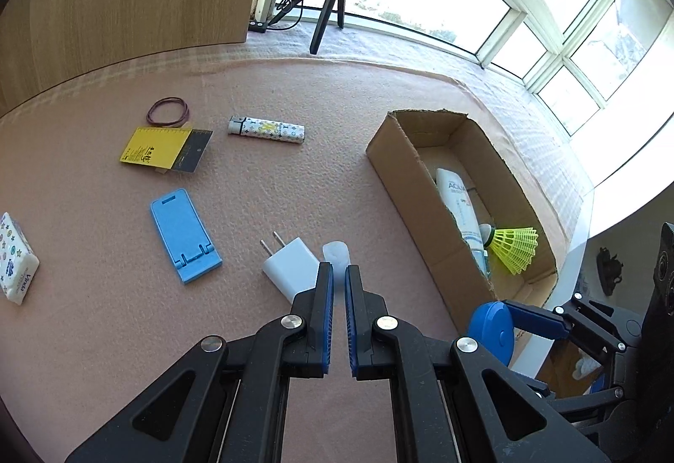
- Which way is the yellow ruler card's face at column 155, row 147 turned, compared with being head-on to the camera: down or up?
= Up
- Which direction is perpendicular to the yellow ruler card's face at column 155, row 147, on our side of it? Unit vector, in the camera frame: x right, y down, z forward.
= x=0.17, y=-0.45, z=-0.88
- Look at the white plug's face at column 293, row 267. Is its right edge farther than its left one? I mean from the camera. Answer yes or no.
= Yes
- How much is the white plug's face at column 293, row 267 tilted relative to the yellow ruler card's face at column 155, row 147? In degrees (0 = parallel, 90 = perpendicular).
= 12 deg
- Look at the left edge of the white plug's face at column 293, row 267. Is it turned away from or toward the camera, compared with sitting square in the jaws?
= Toward the camera
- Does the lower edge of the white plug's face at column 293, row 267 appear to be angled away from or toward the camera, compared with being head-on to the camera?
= Toward the camera
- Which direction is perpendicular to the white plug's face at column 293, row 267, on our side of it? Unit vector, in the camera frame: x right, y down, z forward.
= x=0.35, y=-0.37, z=-0.86
